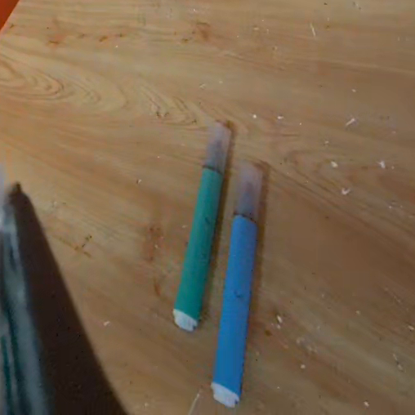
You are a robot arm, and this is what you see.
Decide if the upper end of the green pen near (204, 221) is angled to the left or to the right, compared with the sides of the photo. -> Right.
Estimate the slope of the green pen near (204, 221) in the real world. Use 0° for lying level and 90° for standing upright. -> 1 deg.
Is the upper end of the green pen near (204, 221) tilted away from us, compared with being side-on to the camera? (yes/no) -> Yes.
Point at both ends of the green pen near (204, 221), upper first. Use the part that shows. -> (222, 123) and (184, 330)
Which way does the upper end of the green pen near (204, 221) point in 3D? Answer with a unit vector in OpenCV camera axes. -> x=0.26, y=-0.89, z=0.36
